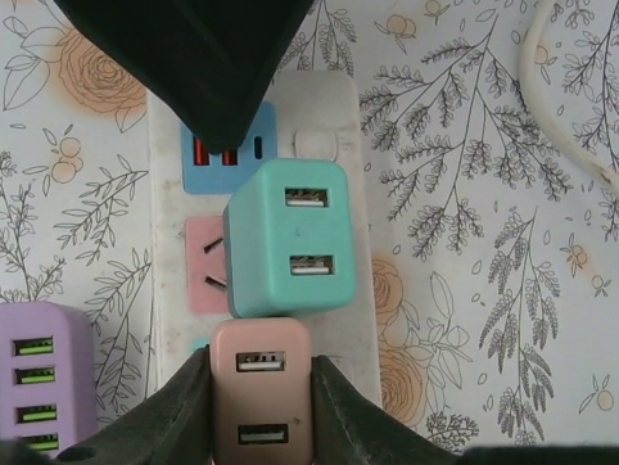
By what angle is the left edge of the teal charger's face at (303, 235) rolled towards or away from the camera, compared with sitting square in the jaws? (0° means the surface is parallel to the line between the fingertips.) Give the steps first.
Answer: Normal (right, down, forward): [0.22, -0.24, -0.95]
Line between the fingertips: [1.00, 0.01, 0.07]
Result: 9 deg towards
